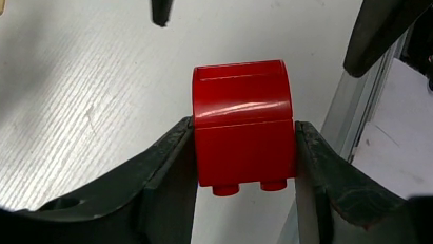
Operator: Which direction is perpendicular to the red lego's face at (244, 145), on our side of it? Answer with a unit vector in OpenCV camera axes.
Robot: [-0.01, 0.18, -0.98]
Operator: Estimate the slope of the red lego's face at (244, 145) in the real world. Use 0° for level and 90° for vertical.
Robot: 25 deg.
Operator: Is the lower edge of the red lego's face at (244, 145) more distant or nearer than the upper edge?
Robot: More distant.
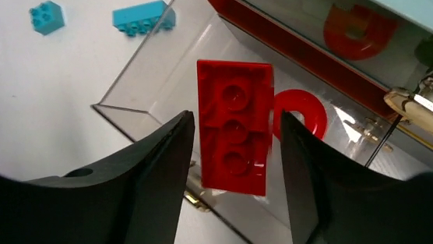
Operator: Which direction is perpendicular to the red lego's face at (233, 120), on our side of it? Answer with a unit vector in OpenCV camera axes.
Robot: [-0.24, 0.20, -0.95]
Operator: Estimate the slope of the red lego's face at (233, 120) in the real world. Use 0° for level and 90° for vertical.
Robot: 17 deg.
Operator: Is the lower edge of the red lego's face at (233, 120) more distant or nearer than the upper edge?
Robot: More distant.
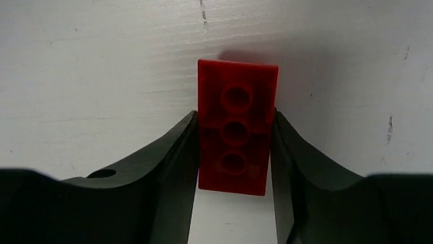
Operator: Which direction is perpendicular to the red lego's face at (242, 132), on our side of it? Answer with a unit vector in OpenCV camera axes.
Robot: [-0.16, 0.44, -0.88]
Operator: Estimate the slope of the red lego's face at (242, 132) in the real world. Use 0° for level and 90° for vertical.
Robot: 4 deg.
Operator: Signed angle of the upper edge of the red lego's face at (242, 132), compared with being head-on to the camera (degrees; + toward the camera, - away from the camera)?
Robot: 28
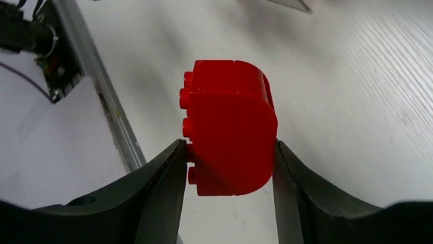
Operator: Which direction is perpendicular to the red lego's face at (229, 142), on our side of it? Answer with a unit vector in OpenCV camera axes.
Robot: [-0.05, 0.52, -0.85]
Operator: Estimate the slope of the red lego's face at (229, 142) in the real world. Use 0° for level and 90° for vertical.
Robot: 45 deg.
